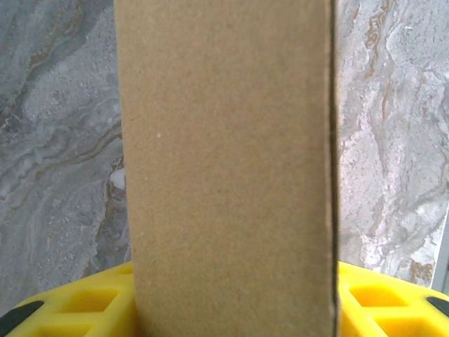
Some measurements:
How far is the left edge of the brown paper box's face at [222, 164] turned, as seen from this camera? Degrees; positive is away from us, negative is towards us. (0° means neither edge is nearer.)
10
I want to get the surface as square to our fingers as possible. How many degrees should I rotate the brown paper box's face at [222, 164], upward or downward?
turn it down by 18°
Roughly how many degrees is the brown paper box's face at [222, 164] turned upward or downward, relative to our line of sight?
down by 6°
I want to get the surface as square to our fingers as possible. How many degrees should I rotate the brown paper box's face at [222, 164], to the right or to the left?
turn it right by 9°
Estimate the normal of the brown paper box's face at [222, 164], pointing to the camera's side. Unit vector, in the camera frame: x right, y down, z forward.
(-0.17, 0.12, -0.98)
